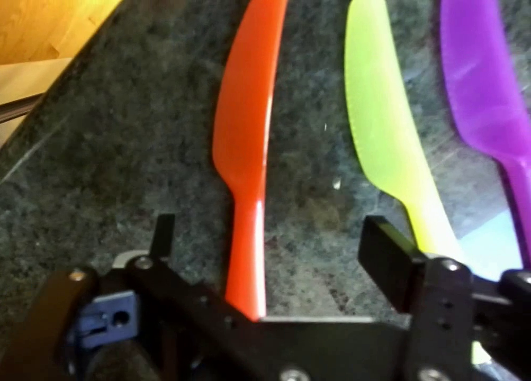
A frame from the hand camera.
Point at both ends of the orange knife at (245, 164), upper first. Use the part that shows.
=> (247, 0) and (244, 319)
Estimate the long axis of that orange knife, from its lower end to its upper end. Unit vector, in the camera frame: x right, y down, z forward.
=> x=0.02, y=-0.95, z=-0.32
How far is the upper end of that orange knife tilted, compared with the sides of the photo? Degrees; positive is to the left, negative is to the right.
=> 0
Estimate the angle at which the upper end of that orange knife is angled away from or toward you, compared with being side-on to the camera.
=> 18° toward
